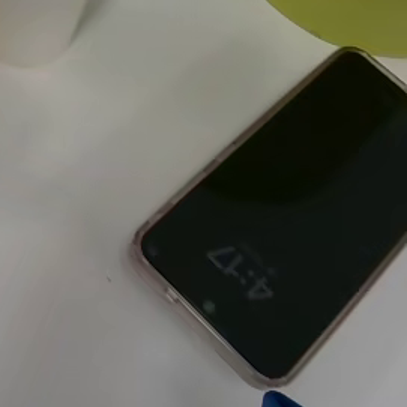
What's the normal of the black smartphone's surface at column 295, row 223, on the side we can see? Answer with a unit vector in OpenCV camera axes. (0.35, -0.42, -0.84)
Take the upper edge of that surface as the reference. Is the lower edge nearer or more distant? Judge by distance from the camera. Nearer
